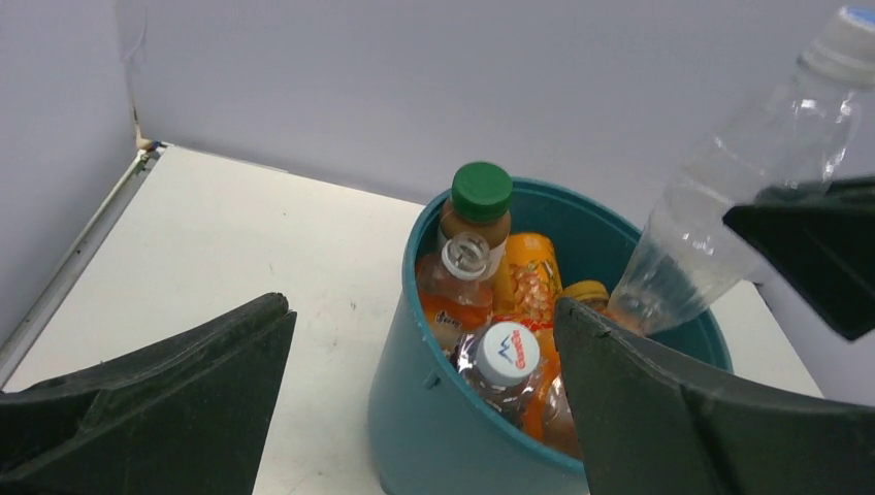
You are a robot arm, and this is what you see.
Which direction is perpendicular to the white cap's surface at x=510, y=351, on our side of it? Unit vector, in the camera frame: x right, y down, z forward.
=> [0.19, -0.54, -0.82]
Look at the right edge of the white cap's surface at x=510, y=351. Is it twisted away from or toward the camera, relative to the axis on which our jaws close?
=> Away.
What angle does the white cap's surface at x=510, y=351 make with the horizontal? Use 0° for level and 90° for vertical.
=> 11 deg.
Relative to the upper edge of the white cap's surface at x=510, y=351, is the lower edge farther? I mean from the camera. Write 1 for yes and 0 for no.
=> 0
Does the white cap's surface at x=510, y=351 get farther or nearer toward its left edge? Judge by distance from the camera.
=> Nearer.
